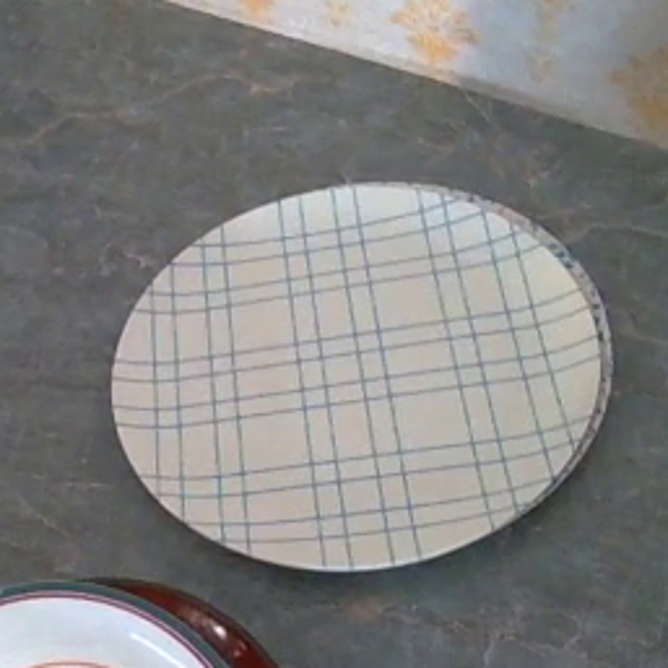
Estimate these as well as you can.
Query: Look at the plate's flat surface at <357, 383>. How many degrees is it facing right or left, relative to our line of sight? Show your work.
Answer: Normal (right, down, forward): x=-0.06, y=-0.63, z=-0.77
Result: Left by 3°
